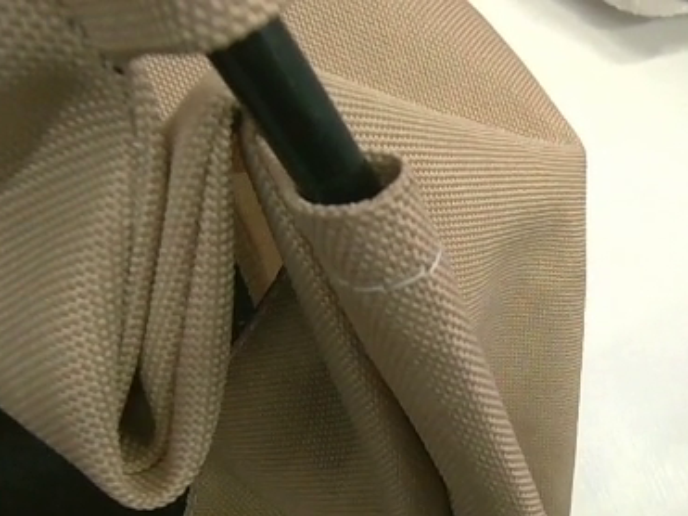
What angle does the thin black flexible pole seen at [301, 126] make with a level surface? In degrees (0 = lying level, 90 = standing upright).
28 degrees.

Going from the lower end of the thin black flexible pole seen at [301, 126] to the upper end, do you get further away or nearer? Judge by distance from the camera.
Nearer.

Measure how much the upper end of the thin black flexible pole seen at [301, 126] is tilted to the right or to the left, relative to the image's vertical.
33 degrees to the left.

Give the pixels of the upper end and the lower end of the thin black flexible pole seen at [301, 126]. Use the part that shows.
[242, 34] and [353, 208]

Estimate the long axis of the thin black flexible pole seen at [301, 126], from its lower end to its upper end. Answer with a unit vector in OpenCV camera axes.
x=-0.50, y=-0.75, z=-0.43

